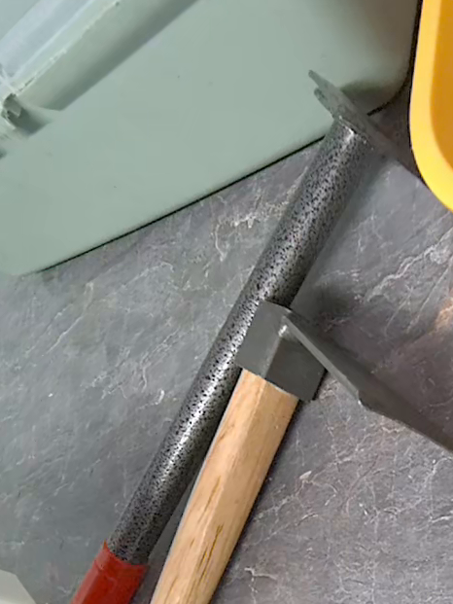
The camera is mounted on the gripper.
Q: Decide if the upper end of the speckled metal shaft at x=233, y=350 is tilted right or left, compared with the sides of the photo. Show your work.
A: Ends: upper x=353, y=125; lower x=122, y=560
Result: right
